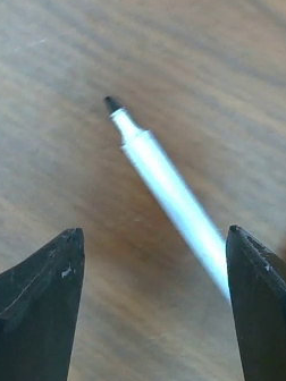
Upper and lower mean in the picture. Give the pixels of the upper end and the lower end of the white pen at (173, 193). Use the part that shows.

(107, 96) and (239, 291)

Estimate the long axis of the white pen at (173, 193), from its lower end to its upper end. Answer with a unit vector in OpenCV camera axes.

[-0.56, -0.82, -0.13]

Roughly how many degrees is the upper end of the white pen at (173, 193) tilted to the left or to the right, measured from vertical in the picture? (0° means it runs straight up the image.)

left by 34 degrees

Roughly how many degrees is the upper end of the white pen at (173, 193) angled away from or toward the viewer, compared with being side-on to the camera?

toward by 11 degrees

